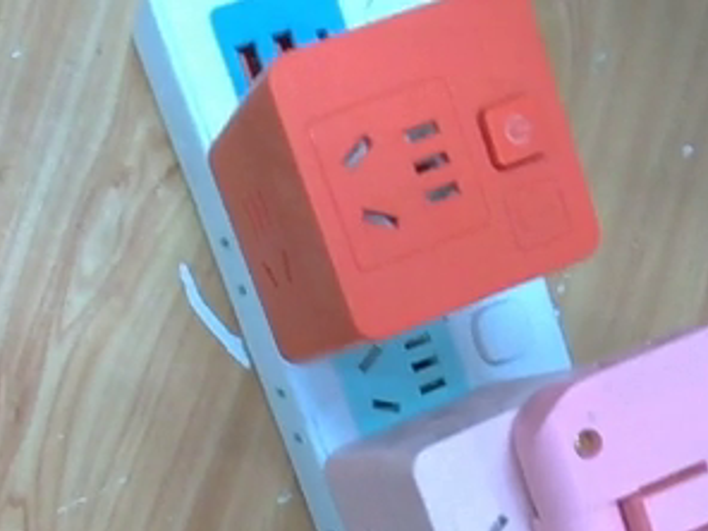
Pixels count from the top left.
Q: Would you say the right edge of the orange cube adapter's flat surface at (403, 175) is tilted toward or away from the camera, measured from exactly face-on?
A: away
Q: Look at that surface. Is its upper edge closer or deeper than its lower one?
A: deeper
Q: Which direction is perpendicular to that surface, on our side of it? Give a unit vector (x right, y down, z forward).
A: (0.32, -0.17, -0.93)
